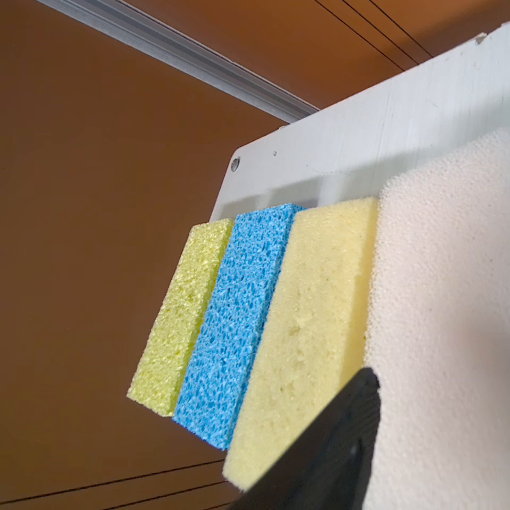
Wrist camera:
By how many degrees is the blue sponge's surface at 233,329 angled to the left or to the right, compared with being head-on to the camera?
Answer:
68 degrees left
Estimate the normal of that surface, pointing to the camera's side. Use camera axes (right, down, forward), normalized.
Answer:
x=-0.90, y=-0.24, z=-0.37
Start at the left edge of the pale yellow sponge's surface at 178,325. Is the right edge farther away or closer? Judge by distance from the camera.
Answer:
closer
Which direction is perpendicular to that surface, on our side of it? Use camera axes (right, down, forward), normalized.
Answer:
x=-0.89, y=-0.24, z=-0.39
